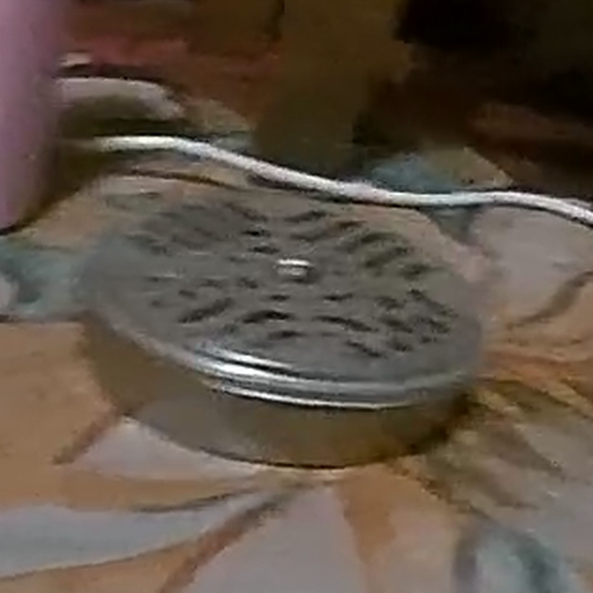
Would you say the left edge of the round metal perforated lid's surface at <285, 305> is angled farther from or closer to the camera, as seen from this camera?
closer
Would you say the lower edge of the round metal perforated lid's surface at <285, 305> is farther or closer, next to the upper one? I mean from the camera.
closer
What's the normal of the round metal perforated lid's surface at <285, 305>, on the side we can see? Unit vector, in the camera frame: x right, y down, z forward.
(0.22, -0.84, -0.50)
